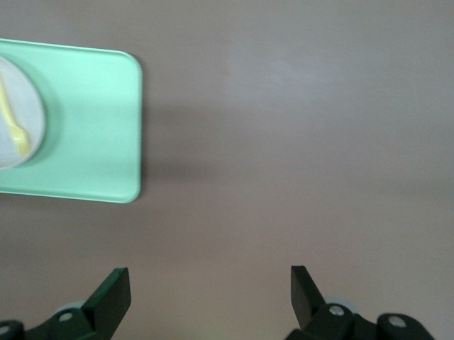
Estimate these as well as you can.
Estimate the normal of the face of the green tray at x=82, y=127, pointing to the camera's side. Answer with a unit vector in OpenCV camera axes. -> [-0.01, 0.27, -0.96]
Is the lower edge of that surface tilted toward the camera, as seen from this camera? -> No.
